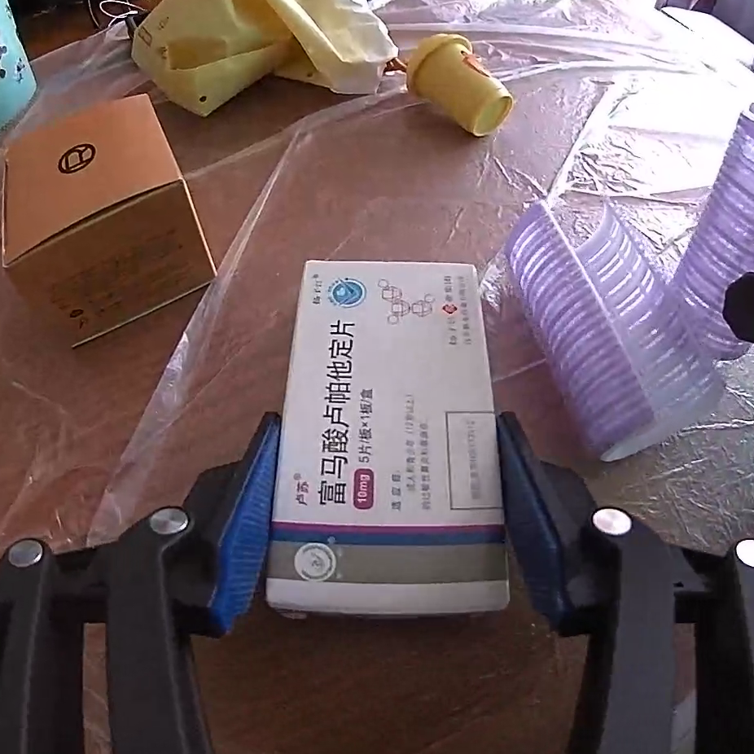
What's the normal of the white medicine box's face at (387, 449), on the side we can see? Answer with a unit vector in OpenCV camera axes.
[0.01, -0.49, -0.87]

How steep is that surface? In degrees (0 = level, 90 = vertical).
3°

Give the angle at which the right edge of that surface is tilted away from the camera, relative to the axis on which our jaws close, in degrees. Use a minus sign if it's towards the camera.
1

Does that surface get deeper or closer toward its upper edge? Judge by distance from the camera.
deeper

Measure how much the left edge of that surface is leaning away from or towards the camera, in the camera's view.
2° towards

